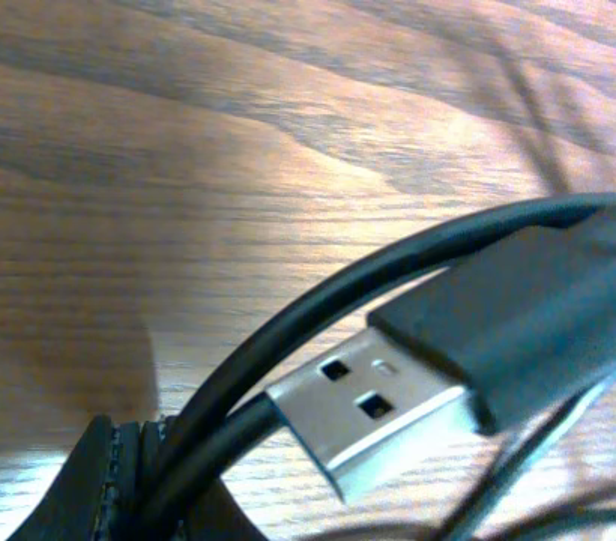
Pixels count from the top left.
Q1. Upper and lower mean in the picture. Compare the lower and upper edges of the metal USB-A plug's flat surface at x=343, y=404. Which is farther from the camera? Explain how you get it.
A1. Normal (right, down, forward): x=-0.17, y=-0.72, z=-0.67
Result: upper

